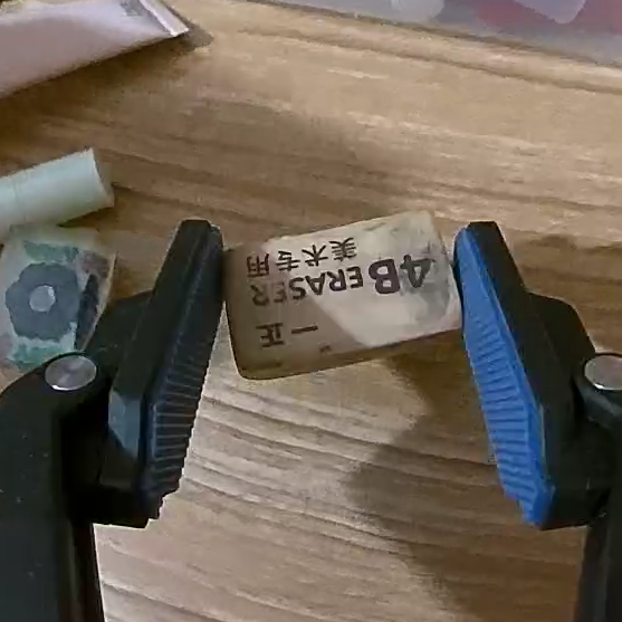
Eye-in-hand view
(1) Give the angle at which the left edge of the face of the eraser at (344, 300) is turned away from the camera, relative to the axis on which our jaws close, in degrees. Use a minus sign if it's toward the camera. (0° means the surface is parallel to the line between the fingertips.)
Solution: 1
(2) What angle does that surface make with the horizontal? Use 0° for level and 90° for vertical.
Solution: 9°
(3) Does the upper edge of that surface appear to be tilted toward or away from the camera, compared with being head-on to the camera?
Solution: Away from the camera
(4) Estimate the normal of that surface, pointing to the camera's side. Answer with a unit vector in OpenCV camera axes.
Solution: x=-0.04, y=-0.22, z=-0.97
